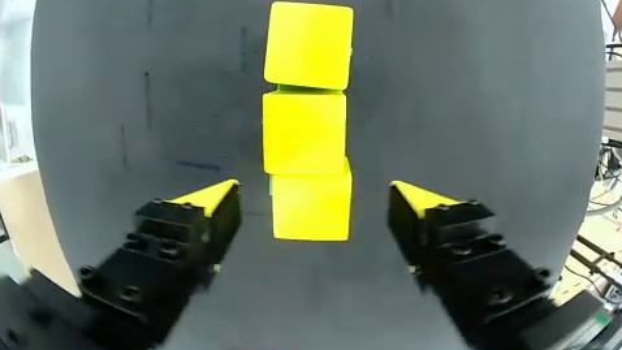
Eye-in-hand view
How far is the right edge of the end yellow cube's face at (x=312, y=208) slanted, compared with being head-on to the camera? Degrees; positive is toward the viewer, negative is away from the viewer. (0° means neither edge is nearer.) 2
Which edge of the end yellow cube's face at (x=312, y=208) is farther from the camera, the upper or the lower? the lower edge
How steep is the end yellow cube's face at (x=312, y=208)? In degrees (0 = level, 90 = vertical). 1 degree
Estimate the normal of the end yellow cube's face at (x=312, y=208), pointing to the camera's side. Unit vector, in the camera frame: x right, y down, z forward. (-0.03, 0.32, -0.95)
